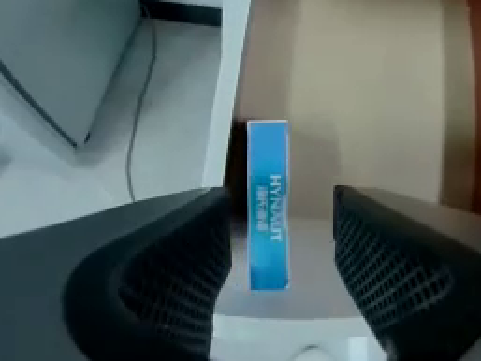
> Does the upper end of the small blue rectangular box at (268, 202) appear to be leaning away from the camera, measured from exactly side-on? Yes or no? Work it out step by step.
Ends: upper (270, 120); lower (267, 291)
Axis, lower to upper (right, down, forward): x=0.03, y=-0.99, z=-0.15
Result: no
